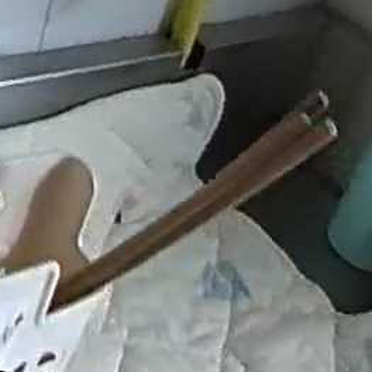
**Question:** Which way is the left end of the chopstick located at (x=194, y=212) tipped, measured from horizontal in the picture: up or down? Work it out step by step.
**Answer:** Ends: left (x=48, y=304); right (x=334, y=111)
Result: down

